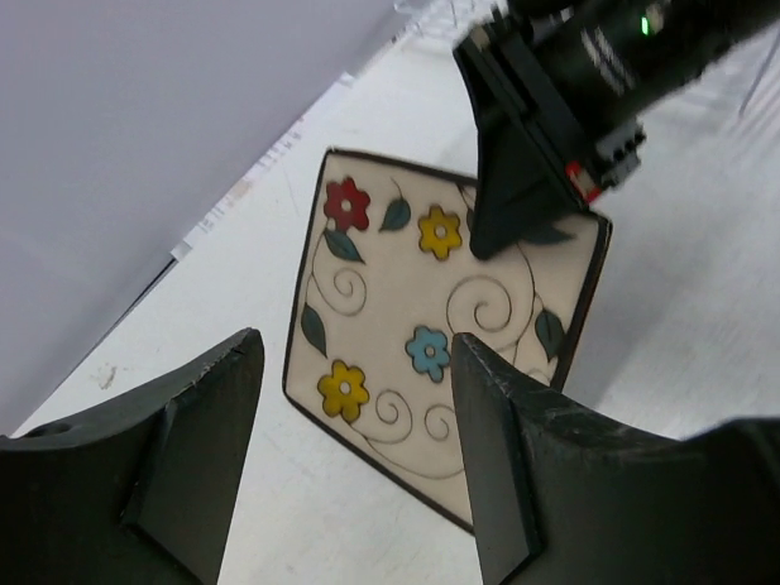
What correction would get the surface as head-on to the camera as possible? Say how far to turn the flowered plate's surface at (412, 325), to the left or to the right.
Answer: Turn it right by 33°.
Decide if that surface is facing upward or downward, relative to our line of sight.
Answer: Down.
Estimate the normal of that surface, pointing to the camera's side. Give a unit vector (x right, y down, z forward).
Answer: (-0.57, 0.12, -0.81)
